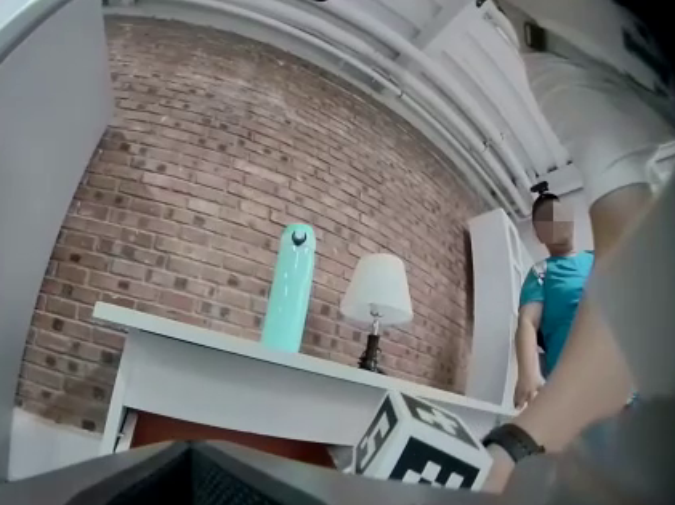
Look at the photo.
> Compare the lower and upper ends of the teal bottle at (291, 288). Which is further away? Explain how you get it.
Ends: lower (278, 350); upper (301, 223)
Axis, upper to lower (right, down, forward): (-0.10, 0.92, -0.38)
Result: the upper end
